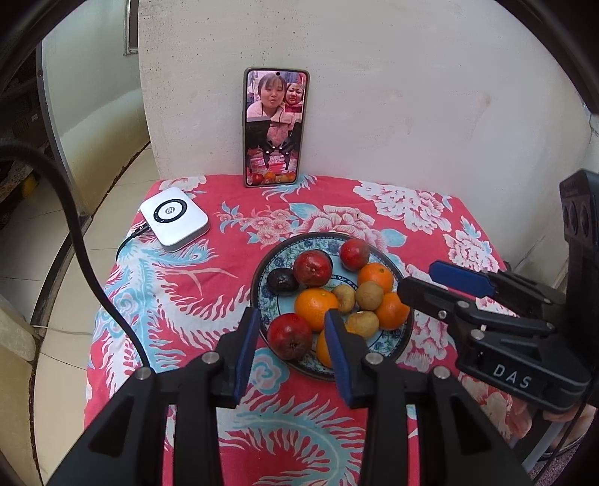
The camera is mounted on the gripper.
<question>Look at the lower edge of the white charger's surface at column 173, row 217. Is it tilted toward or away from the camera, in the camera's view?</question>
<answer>toward</answer>
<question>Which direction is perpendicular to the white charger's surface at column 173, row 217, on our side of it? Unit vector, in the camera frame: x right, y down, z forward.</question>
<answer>x=0.14, y=-0.64, z=-0.76</answer>
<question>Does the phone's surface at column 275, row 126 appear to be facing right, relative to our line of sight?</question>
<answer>yes</answer>
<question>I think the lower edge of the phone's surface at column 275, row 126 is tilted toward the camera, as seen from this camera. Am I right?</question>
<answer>no</answer>
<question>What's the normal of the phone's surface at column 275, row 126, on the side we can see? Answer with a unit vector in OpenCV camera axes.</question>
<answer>x=0.31, y=0.67, z=-0.67</answer>
